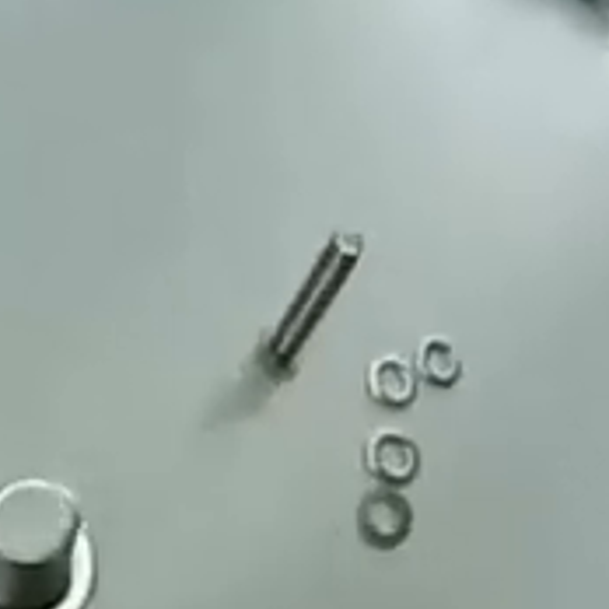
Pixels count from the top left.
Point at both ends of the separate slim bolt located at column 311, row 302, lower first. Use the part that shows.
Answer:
column 267, row 371 and column 353, row 232
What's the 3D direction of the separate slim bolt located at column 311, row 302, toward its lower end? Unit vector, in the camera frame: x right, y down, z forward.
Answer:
x=-0.34, y=0.54, z=0.77
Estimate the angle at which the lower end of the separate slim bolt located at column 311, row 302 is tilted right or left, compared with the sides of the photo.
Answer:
left by 32°
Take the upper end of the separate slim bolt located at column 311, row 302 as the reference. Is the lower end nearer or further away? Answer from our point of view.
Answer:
further away
